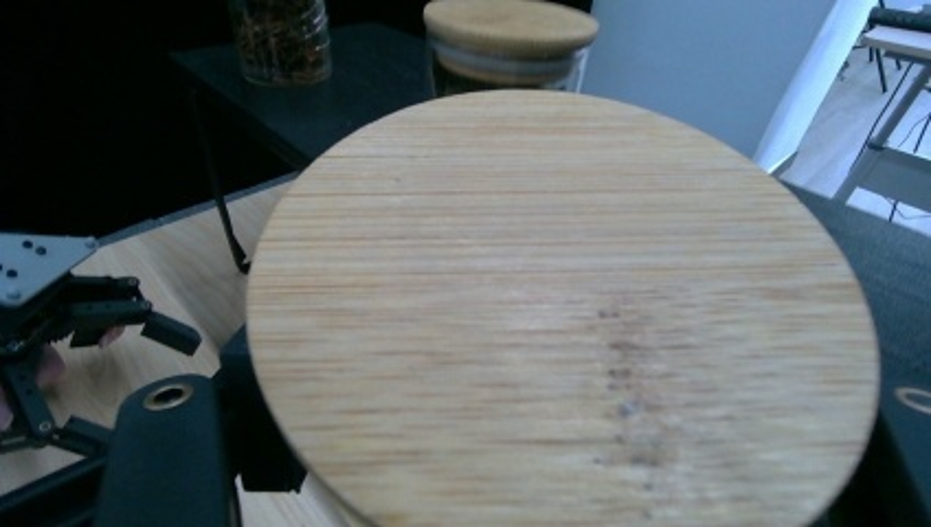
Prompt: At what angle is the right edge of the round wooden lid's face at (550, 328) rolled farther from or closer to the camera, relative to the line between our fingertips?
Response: farther by 1°

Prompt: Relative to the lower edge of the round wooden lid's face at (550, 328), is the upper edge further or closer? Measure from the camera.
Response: further

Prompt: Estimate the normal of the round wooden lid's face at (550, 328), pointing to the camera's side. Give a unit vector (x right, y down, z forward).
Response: (0.02, -0.61, -0.79)

